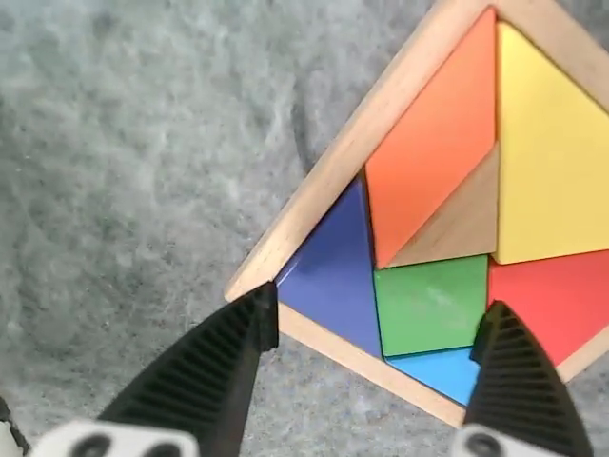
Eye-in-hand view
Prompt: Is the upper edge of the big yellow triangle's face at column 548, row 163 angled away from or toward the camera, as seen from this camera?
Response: Toward.

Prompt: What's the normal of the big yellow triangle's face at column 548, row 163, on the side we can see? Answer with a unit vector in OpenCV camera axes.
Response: (-0.02, 0.41, -0.91)

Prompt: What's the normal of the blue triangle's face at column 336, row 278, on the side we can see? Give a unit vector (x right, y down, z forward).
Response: (-0.04, 0.43, -0.90)

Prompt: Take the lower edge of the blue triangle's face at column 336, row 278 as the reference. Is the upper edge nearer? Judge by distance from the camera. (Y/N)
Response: Y

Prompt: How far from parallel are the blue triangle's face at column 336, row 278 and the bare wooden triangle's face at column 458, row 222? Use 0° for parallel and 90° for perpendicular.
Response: 1°.

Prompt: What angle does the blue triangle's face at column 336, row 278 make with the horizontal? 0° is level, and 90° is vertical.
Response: 1°.

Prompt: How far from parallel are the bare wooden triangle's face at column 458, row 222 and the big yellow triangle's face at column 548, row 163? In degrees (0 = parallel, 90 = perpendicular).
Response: 1°.

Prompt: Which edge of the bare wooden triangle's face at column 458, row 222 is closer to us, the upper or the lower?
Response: Upper.

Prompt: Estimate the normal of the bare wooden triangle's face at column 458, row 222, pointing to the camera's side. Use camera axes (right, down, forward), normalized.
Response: (-0.02, 0.42, -0.91)

